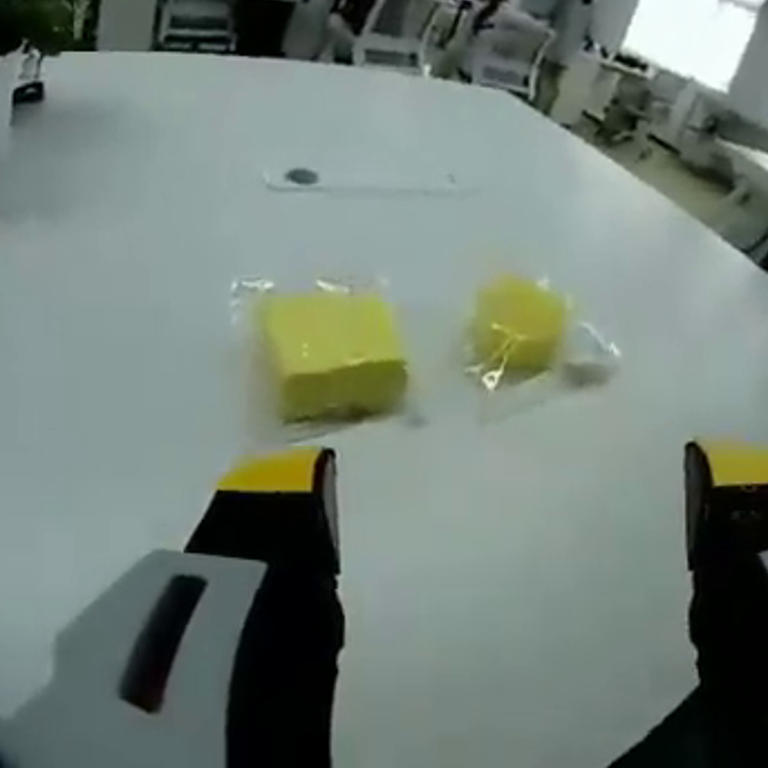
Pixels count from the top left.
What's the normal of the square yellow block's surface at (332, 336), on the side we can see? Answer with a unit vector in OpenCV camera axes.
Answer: (0.15, -0.65, -0.74)
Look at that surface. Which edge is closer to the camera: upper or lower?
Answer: Lower
